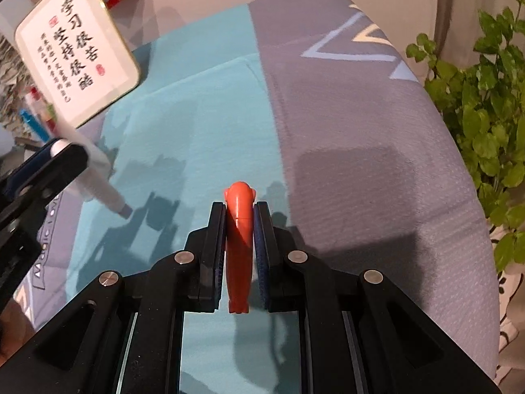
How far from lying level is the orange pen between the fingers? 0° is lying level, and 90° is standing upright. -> 18 degrees
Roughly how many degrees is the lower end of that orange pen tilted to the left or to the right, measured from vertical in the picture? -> 1 degree to the left
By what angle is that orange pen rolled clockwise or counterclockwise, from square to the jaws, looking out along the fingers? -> 1 degree clockwise
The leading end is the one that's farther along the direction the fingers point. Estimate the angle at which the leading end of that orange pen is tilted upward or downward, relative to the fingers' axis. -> 60 degrees upward
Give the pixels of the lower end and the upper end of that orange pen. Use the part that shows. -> (x=237, y=313) and (x=240, y=181)
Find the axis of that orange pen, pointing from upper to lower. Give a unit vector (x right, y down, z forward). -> x=0.00, y=1.00, z=-0.06
